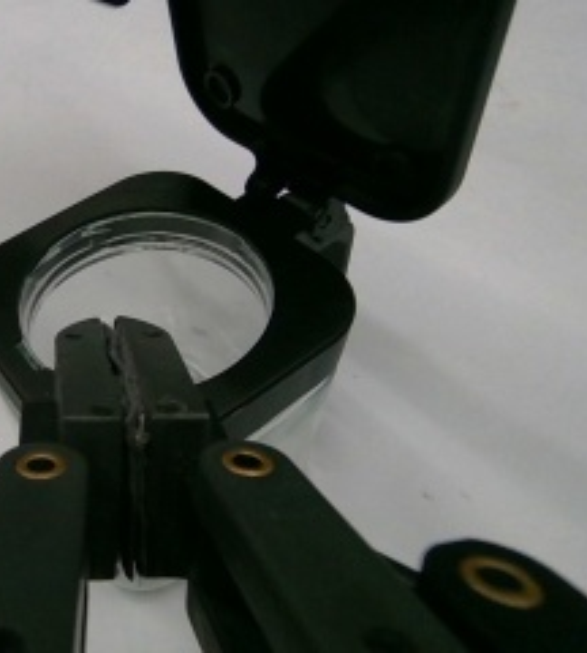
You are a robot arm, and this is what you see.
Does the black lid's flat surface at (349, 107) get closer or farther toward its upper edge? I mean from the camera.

Closer

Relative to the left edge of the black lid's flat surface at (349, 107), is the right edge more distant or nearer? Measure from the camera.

Nearer

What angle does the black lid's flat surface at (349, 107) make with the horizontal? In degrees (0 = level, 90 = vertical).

88°

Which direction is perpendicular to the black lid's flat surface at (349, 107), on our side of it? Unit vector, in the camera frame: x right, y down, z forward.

x=-0.68, y=0.52, z=-0.52

